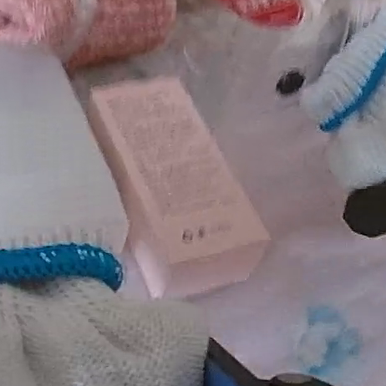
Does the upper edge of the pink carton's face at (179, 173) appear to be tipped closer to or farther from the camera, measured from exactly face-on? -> farther
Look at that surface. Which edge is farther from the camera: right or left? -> right
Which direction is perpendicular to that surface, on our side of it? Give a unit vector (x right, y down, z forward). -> [0.25, -0.57, -0.78]
